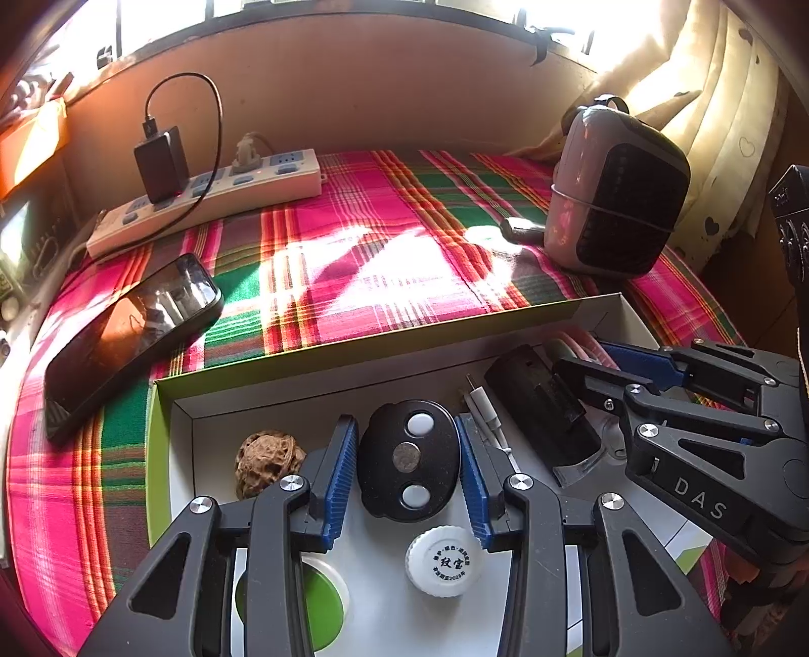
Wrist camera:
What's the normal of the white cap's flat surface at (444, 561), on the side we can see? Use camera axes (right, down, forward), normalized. (0.10, -0.63, -0.77)
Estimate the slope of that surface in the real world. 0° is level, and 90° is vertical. 1 deg
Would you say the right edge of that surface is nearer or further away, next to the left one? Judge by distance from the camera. further away
